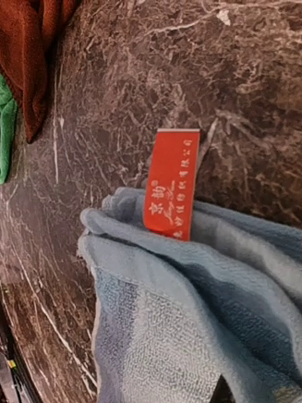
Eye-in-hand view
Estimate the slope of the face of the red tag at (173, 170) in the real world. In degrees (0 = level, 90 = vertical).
36 degrees
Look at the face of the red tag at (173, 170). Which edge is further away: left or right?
left
